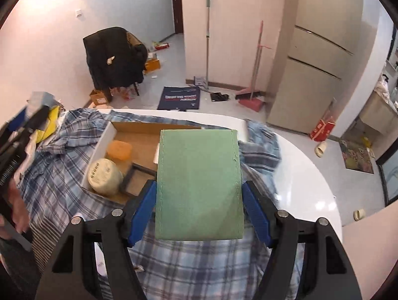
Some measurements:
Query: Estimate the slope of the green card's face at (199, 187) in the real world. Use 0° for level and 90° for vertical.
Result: 13 degrees
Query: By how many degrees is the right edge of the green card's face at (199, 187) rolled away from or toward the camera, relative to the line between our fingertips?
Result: 0 degrees
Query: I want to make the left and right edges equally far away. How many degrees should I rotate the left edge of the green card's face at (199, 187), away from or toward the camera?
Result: 0 degrees
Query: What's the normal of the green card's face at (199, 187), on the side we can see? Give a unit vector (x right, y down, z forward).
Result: x=0.00, y=-0.35, z=-0.94
